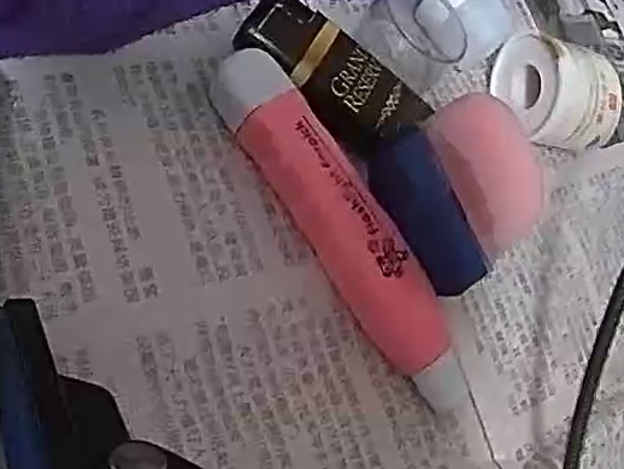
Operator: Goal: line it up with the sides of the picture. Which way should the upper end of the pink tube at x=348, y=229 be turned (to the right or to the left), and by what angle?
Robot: turn it 33° to the right
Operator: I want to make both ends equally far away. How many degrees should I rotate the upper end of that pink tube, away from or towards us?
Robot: turn it 1° towards us
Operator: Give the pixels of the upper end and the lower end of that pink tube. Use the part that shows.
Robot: x=226, y=58 and x=454, y=407
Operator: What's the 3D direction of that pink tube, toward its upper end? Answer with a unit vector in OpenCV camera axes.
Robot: [-0.57, -0.82, 0.05]
